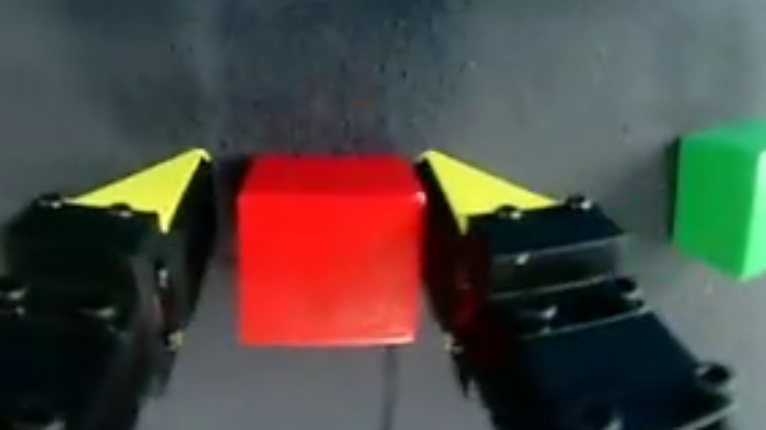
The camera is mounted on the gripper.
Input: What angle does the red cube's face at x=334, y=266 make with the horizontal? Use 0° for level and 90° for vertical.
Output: 1°
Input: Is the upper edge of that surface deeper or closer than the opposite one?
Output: Closer
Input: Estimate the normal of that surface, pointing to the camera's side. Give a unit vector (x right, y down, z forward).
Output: [0.15, 0.30, -0.94]
